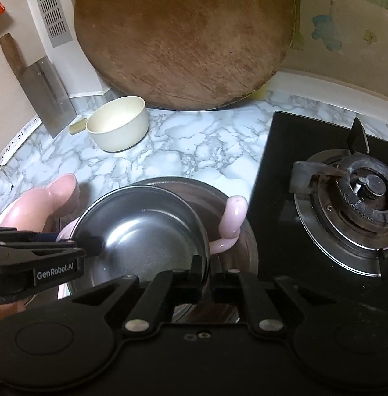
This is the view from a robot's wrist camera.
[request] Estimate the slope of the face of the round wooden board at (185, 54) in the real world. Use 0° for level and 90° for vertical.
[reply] 87°
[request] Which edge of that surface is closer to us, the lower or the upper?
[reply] upper
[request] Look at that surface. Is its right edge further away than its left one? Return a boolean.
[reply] false
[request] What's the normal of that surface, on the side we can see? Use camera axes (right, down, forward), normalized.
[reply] x=-0.27, y=0.82, z=-0.50
